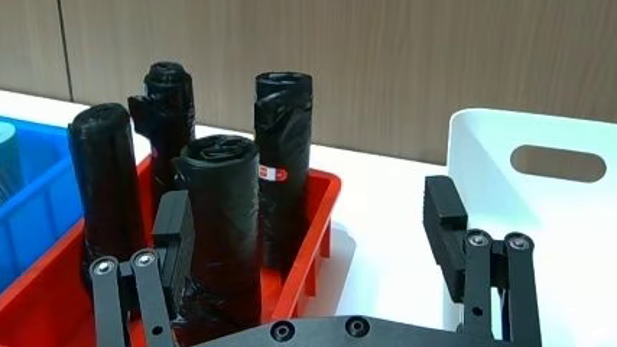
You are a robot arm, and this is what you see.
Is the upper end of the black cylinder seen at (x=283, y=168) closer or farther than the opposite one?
Closer.

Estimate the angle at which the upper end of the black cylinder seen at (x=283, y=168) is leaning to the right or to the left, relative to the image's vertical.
1 degree to the left.

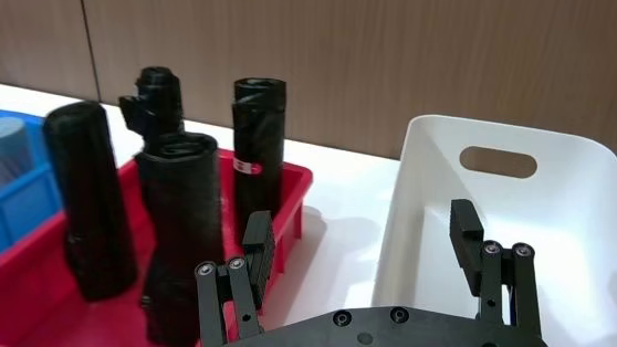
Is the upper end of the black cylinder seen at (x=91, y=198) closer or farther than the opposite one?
Closer.

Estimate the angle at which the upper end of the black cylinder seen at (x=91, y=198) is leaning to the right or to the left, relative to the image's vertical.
12 degrees to the left.

